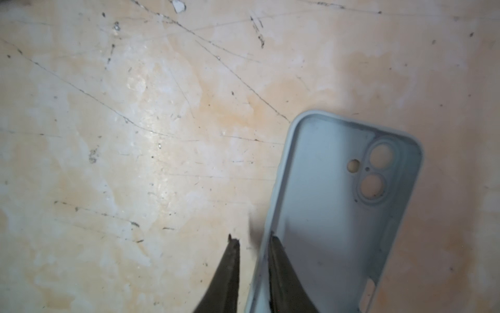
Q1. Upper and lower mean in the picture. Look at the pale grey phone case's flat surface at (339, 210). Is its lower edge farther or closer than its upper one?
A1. farther

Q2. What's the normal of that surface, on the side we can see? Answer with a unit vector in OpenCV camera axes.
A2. [-0.01, 0.16, -0.99]

